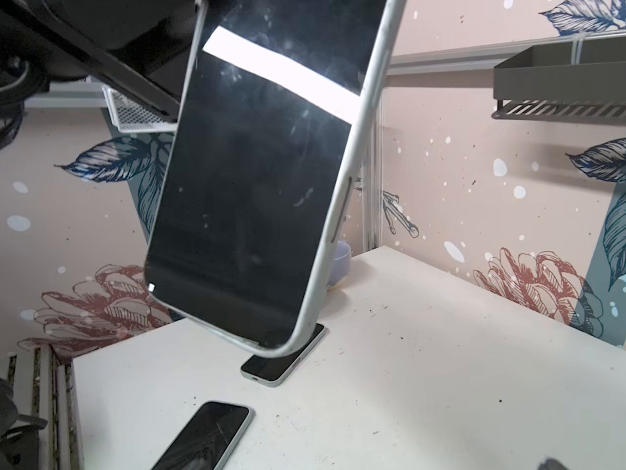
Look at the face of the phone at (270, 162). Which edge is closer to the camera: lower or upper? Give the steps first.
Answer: Normal (right, down, forward): [-0.47, -0.13, -0.87]
Result: The lower edge
